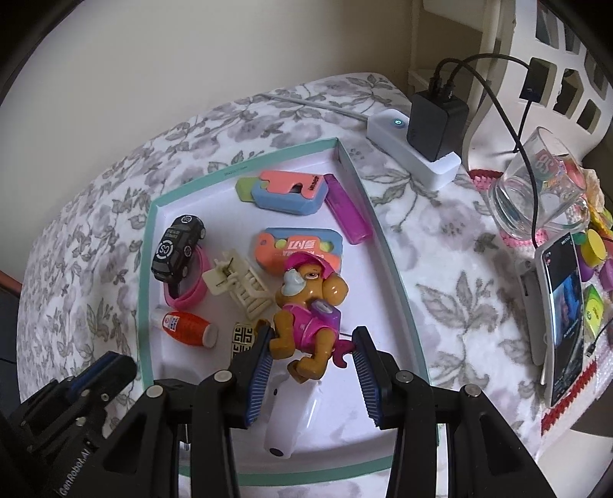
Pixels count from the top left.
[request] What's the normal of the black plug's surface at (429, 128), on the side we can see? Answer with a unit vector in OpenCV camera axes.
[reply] (-0.82, 0.56, -0.07)
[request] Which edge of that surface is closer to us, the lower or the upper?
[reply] the upper edge
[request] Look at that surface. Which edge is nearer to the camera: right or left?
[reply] the right edge
